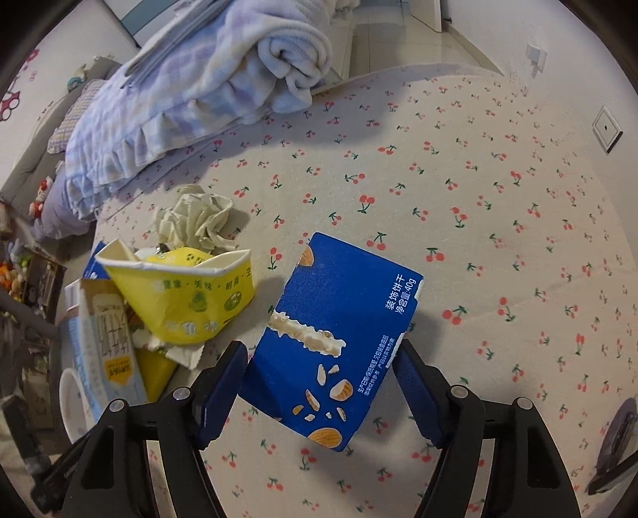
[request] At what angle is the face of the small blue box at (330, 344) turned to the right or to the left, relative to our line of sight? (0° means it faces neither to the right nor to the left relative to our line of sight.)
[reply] 7° to the left.
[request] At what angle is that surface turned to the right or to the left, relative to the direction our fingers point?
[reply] 10° to the left.
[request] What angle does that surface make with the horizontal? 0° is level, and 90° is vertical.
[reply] 6°.
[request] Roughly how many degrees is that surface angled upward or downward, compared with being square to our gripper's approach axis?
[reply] 28° upward.
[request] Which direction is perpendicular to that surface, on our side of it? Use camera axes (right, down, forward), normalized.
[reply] x=-0.17, y=-0.31, z=-0.94
